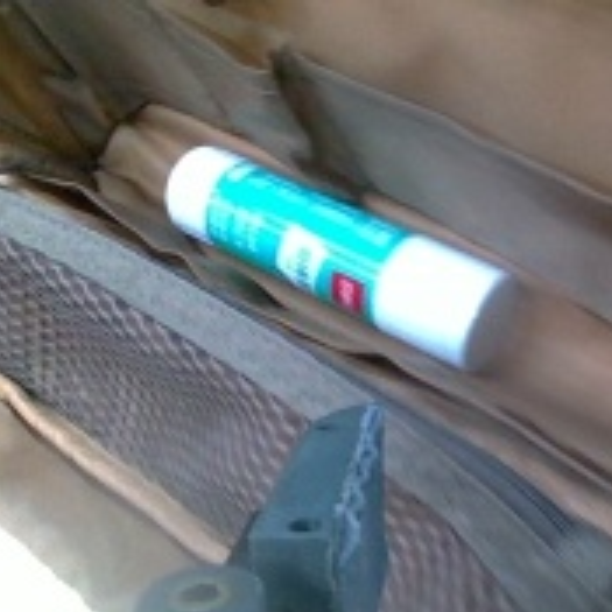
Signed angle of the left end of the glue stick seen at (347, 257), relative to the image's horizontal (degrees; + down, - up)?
-26

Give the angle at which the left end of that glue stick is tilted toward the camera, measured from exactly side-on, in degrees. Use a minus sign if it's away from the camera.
-33

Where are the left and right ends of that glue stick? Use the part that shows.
(172, 171) and (506, 335)

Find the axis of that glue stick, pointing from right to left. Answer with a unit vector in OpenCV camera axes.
(-0.75, -0.39, 0.53)

